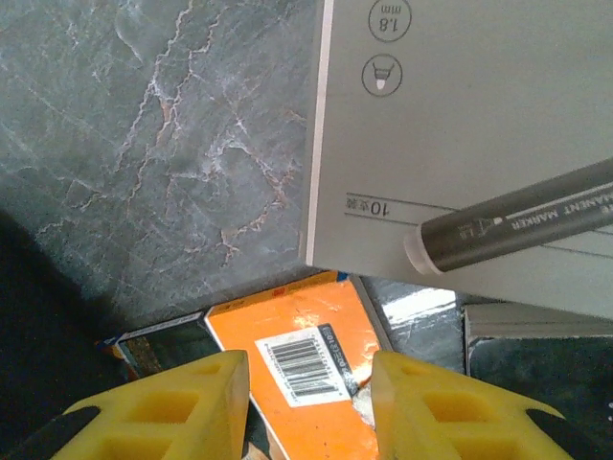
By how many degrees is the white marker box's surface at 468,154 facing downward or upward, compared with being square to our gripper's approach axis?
2° up
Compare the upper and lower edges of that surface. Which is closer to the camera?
upper
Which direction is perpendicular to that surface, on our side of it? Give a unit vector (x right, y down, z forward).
(-0.26, 0.40, -0.88)
